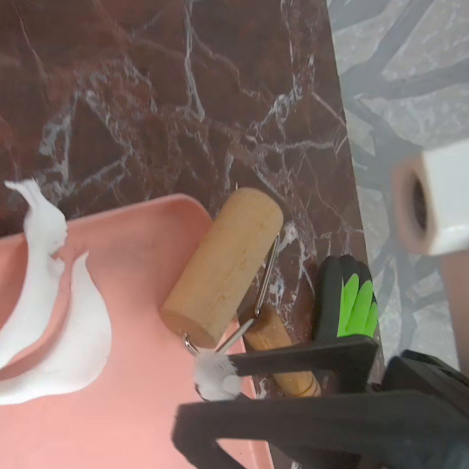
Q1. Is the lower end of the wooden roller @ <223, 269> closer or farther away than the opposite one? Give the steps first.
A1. Ends: lower <185, 339>; upper <265, 194>
Axis, upper to lower (right, down, forward): (-0.43, 0.73, -0.53)
Result: Closer.

